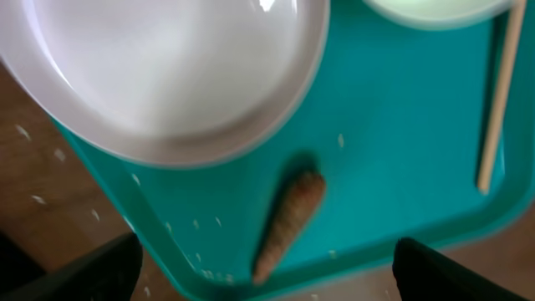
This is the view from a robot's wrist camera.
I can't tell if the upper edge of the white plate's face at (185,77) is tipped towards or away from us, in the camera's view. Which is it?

Towards us

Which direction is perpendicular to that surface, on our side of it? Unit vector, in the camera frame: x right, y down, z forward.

(0.09, 0.44, -0.89)

